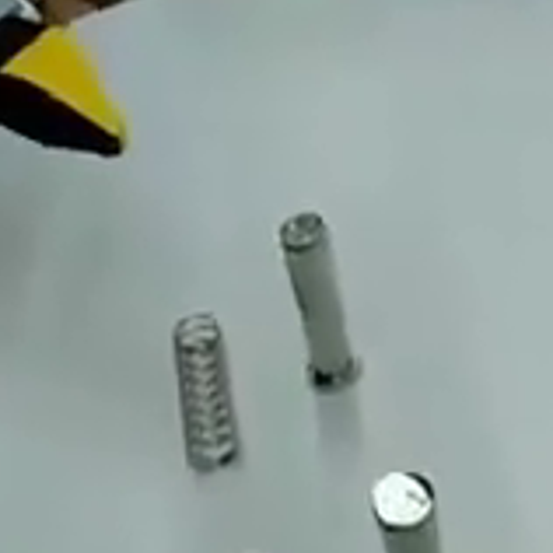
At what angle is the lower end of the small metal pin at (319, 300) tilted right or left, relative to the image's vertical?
right by 12°
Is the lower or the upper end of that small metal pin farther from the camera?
the lower end
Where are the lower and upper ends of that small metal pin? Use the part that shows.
(338, 388) and (301, 213)
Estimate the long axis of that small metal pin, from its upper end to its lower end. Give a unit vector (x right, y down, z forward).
x=0.21, y=0.71, z=0.67
